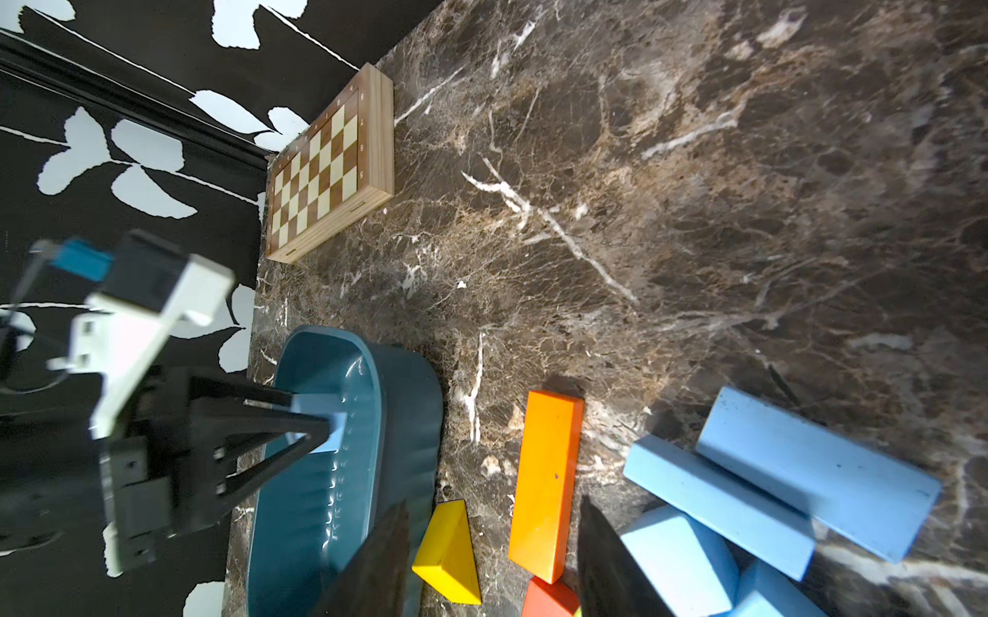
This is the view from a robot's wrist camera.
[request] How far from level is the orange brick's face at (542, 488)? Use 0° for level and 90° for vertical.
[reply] 0 degrees
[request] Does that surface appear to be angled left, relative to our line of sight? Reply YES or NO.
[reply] YES
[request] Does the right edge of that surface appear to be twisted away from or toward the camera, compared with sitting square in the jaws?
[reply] Toward
